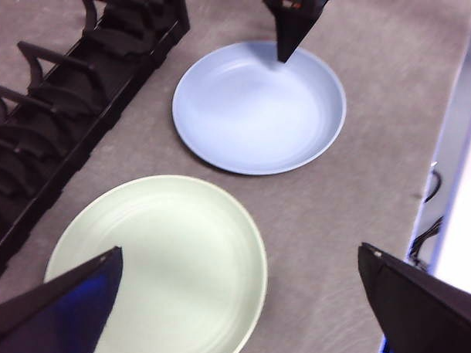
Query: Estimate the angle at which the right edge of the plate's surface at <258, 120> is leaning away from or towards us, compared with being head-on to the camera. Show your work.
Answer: Normal (right, down, forward): [-0.05, -0.49, -0.87]
Result: 0°
